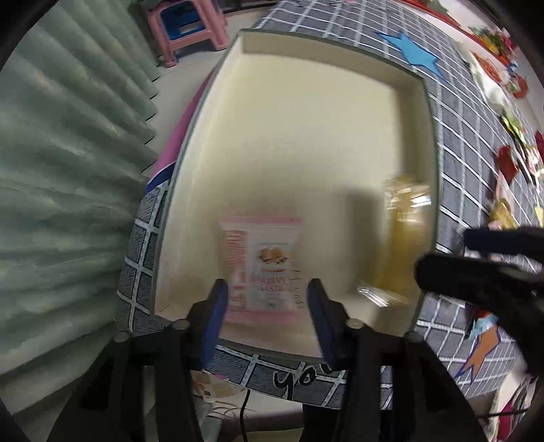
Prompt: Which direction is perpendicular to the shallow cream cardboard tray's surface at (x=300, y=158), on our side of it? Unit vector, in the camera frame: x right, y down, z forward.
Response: (-0.04, -0.09, -1.00)

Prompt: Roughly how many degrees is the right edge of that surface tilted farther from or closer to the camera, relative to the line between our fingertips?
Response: 4° closer to the camera

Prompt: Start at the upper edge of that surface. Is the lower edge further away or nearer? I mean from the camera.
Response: nearer

